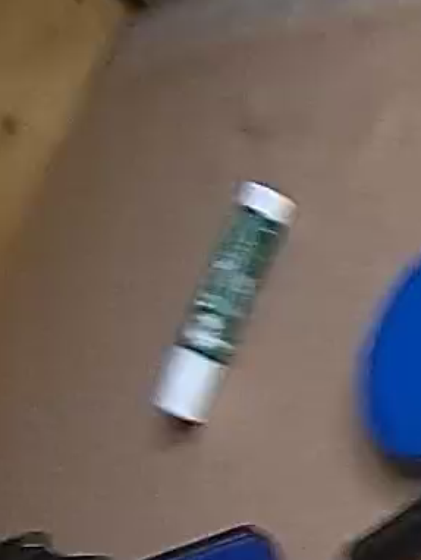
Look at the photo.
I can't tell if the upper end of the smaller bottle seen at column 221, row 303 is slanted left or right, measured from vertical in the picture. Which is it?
Right
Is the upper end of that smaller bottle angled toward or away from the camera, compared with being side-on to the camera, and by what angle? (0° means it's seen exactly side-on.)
2° away from the camera
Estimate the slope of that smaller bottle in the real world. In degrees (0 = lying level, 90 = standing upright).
2°
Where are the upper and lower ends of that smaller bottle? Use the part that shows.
column 271, row 189 and column 178, row 420
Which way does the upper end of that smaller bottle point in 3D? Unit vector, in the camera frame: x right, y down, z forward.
(0.41, -0.91, 0.04)
